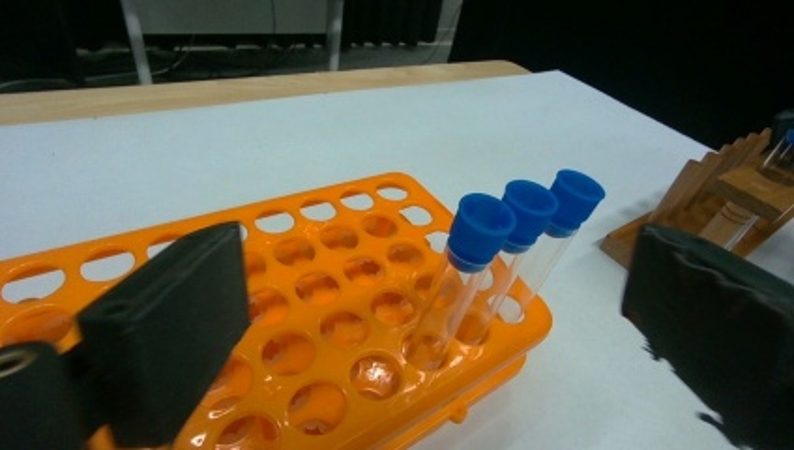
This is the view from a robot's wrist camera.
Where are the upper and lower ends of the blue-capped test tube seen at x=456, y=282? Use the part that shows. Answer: x=493, y=197 and x=419, y=368
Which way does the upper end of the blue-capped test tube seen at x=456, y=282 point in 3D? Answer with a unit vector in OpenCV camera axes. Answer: (0.18, -0.73, -0.66)
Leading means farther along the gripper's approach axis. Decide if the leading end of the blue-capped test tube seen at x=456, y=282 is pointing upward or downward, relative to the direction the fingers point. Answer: Down.
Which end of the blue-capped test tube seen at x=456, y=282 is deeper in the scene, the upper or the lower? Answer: Lower.
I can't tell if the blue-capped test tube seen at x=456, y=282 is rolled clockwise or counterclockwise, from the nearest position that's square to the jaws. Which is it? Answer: CW.
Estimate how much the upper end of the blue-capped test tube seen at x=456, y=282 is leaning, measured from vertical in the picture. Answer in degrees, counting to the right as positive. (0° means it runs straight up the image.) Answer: 24
